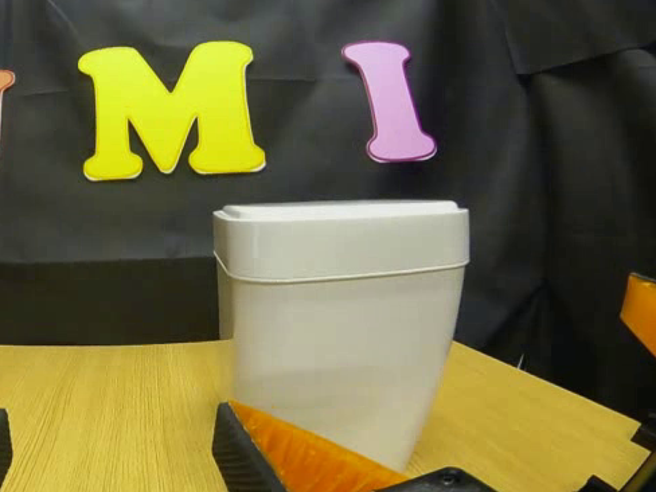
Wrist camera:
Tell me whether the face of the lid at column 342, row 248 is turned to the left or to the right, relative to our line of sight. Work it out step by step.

Normal (right, down, forward): (0.26, 0.17, -0.95)
Result: right

